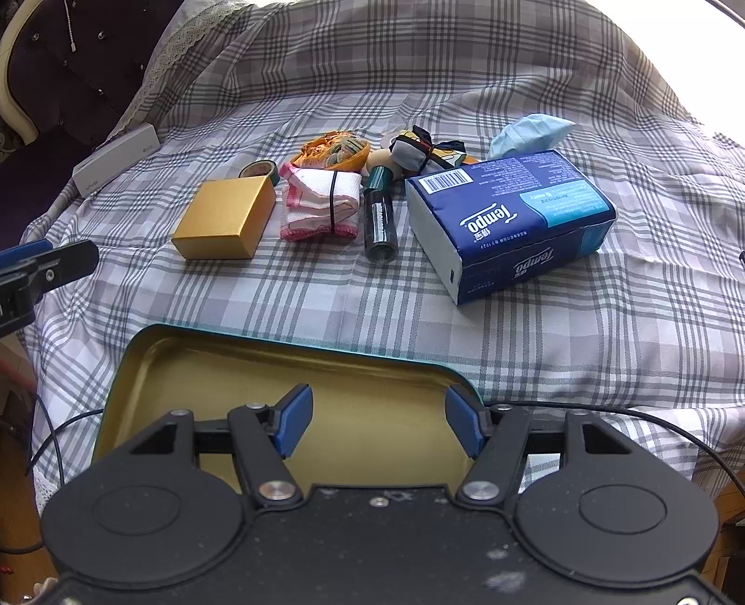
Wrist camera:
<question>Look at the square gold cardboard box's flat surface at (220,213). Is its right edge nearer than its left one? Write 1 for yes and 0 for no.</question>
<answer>1</answer>
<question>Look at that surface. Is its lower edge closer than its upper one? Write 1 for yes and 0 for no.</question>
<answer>1</answer>
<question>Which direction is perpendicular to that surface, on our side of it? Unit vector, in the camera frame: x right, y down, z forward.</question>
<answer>x=-0.10, y=-0.50, z=-0.86</answer>
